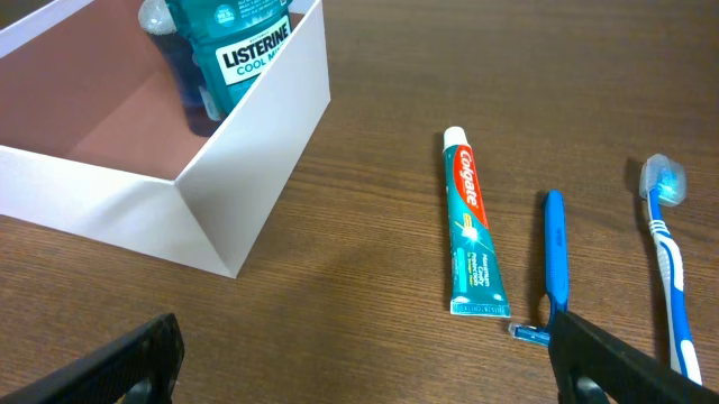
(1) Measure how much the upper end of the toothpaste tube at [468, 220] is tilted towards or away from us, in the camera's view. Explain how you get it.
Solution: Ends: upper [452, 127]; lower [484, 318]
Axis, lower to upper (right, down, forward): [0.01, -0.85, 0.53]
Result: 30° away
